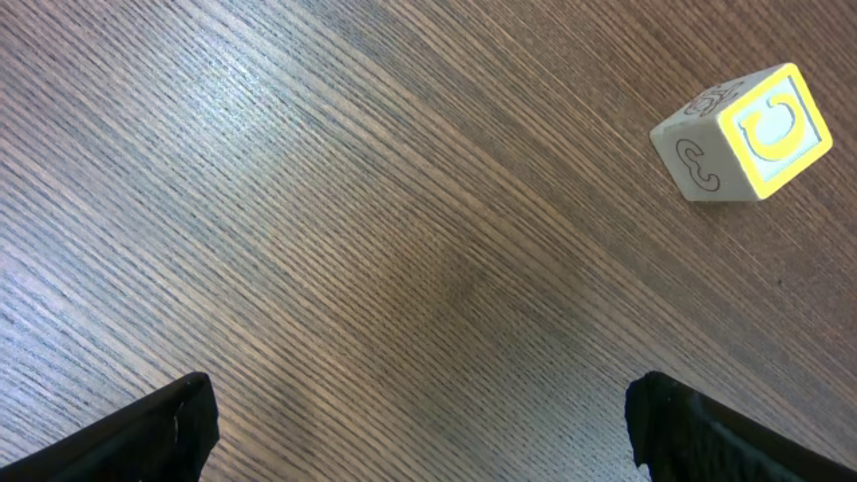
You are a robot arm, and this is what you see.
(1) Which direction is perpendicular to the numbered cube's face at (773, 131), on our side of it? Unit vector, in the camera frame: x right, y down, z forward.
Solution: [0.08, 0.04, -1.00]
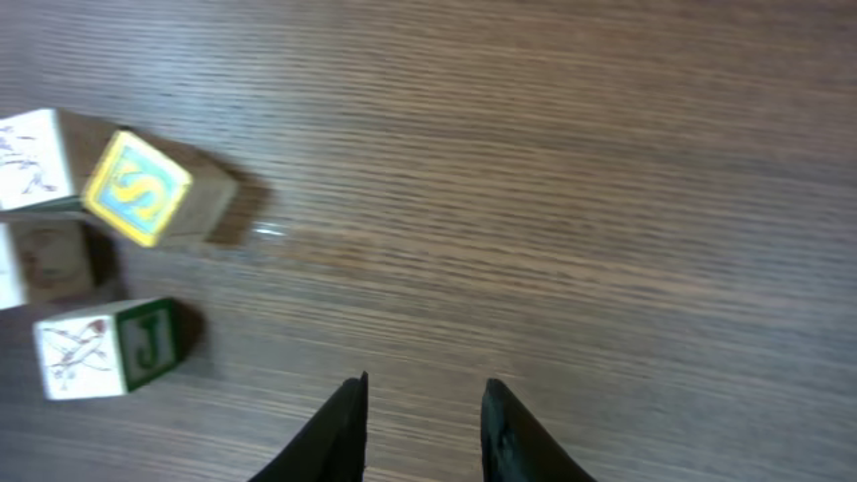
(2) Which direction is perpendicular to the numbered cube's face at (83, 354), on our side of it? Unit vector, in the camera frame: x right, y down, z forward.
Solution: [-0.09, 0.07, -0.99]
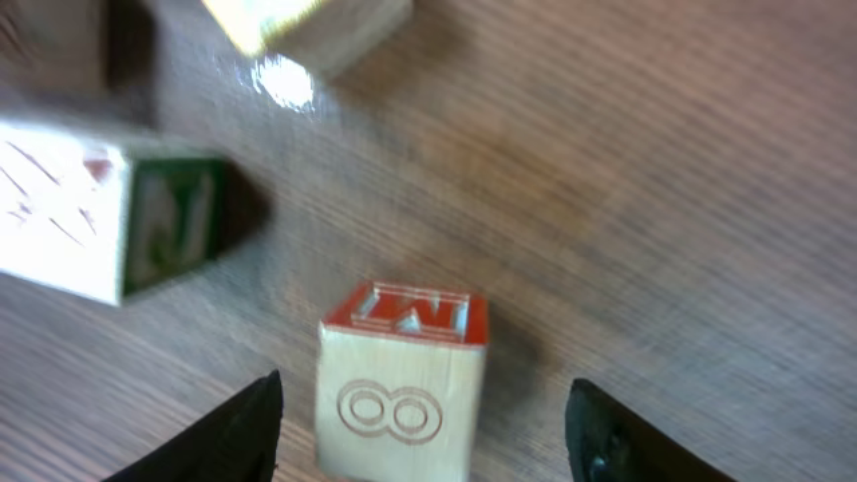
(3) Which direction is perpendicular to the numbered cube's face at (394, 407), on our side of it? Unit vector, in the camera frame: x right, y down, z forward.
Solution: [-0.09, 0.18, -0.98]
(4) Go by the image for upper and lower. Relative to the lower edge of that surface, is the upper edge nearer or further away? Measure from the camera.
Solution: nearer
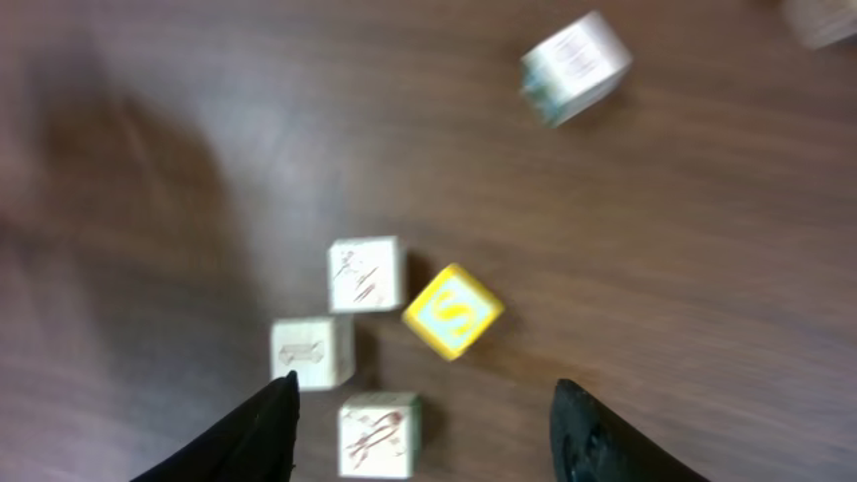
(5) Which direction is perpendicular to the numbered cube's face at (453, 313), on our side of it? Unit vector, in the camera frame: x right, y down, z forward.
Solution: [-0.10, -0.11, -0.99]
